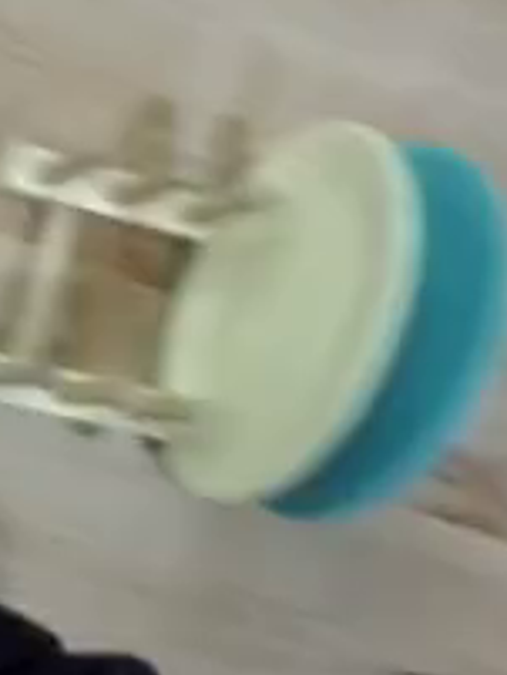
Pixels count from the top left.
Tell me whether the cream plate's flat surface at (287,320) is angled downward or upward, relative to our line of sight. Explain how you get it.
Normal (right, down, forward): (-0.83, -0.28, -0.49)
Result: Upward
